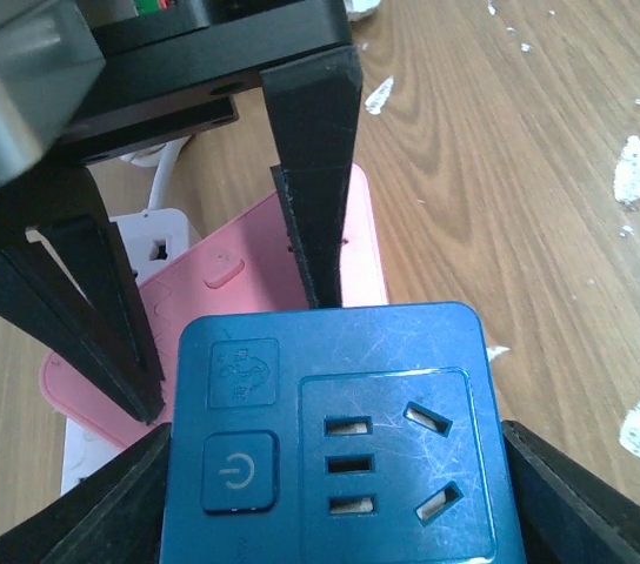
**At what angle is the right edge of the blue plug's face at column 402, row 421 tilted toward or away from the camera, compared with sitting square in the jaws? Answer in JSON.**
{"direction": "none", "degrees": 0}

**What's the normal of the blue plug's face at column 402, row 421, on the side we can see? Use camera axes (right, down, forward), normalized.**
x=-0.06, y=-0.41, z=-0.91

